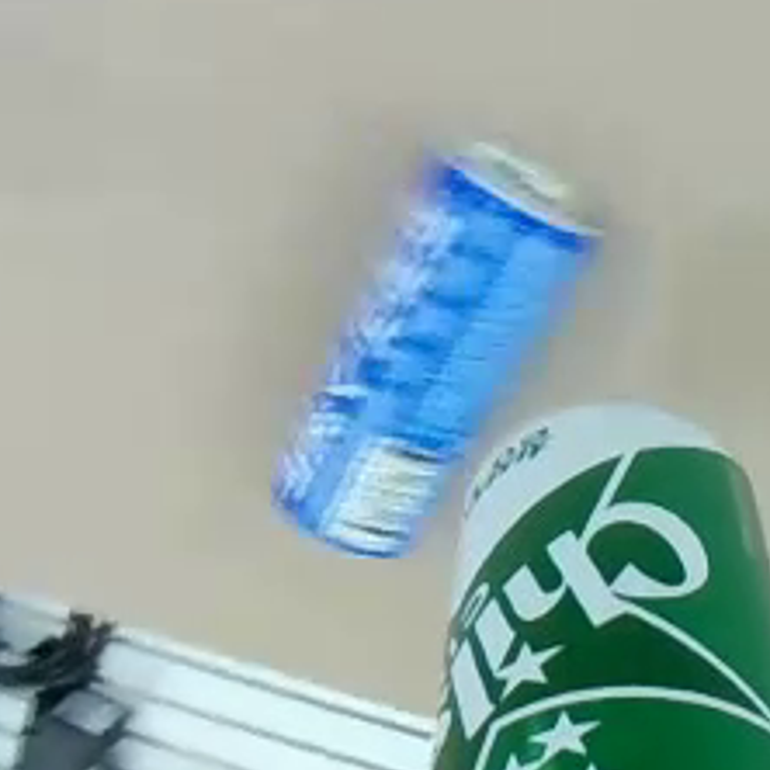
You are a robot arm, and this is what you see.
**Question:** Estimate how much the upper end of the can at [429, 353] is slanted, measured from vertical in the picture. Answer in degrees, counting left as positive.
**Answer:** -29

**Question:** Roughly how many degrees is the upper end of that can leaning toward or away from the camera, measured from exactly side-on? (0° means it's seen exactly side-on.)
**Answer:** 19 deg toward.

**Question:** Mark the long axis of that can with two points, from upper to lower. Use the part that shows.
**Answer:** [538, 167] and [326, 541]

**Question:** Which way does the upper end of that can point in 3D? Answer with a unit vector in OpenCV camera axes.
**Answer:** x=0.45, y=-0.82, z=-0.35

